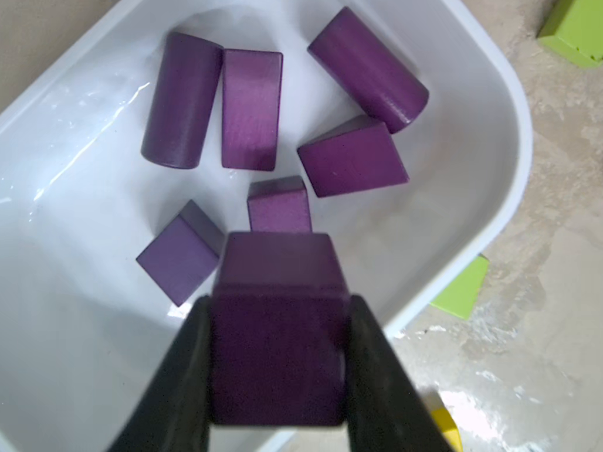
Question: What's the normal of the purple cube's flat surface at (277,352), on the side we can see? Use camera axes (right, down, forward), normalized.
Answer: (0.03, 0.28, -0.96)

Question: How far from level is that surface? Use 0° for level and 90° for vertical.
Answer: 3 degrees

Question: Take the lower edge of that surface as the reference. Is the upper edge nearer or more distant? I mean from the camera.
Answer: nearer

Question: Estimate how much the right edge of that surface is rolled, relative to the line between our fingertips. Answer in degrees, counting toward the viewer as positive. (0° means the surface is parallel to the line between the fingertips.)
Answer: 1

